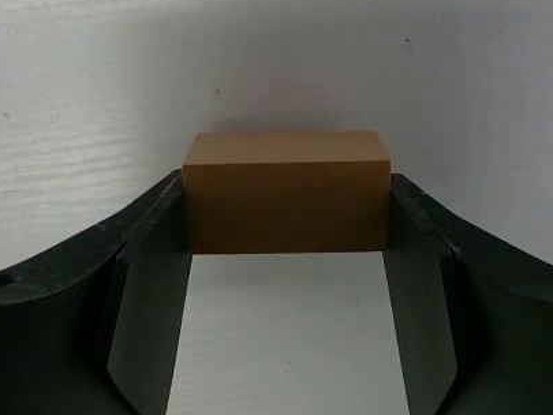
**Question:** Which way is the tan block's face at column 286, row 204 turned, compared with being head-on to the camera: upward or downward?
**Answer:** Down

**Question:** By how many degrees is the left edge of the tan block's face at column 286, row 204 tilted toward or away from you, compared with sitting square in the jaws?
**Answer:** Toward by 4 degrees

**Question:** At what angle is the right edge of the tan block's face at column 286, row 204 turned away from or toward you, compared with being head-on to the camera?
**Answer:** Away by 3 degrees

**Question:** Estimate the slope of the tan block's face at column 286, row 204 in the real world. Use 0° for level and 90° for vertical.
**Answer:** 4 degrees

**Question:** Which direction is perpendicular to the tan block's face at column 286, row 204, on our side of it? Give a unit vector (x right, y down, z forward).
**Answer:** (0.03, 0.44, -0.90)

